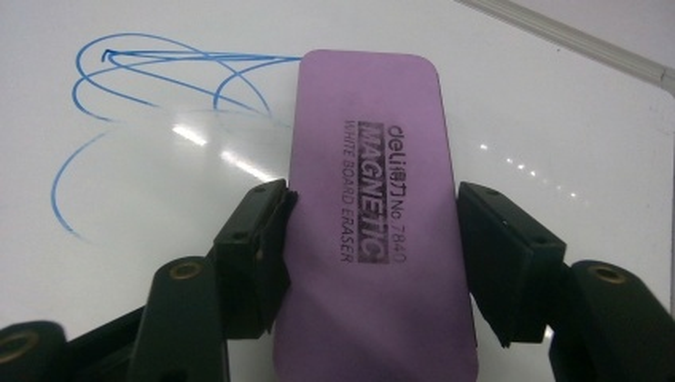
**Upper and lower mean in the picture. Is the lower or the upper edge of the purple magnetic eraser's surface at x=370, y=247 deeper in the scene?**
The upper edge.

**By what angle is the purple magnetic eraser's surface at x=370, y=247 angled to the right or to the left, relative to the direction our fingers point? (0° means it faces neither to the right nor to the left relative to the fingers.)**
1° to the left.

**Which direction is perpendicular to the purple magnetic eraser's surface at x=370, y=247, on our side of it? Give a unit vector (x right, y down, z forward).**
(-0.01, -0.33, -0.94)

